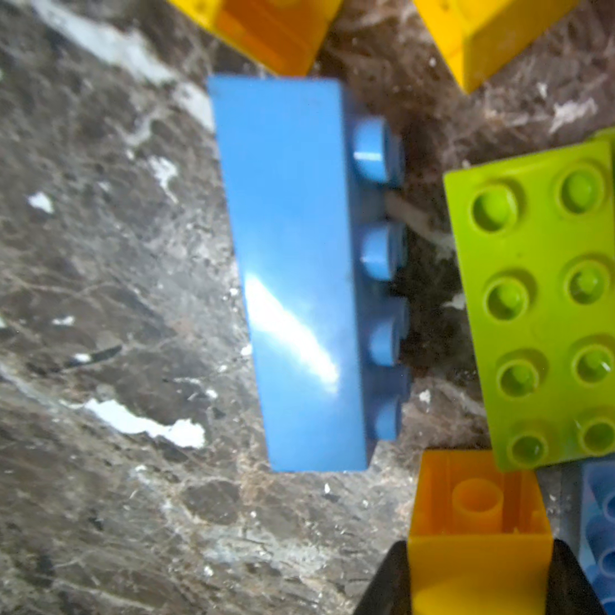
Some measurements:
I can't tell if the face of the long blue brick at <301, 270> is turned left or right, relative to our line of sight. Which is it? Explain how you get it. Normal (right, down, forward): [-0.36, 0.25, -0.90]
Result: left
